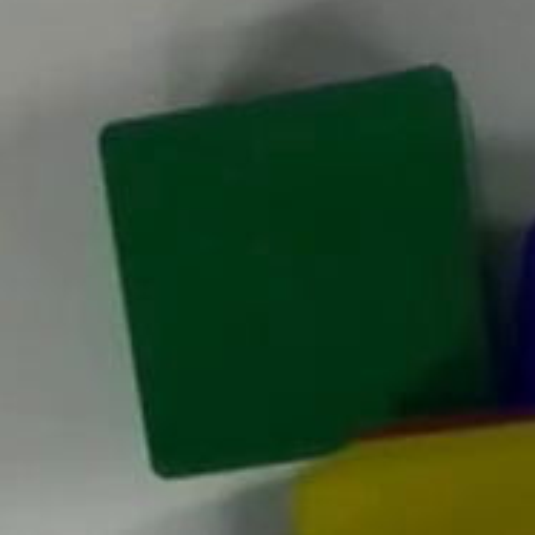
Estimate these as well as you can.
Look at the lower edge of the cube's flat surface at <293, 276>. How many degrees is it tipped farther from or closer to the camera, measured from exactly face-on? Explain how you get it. Normal (right, down, forward): [-0.16, -0.03, -0.99]
Result: 2 degrees closer
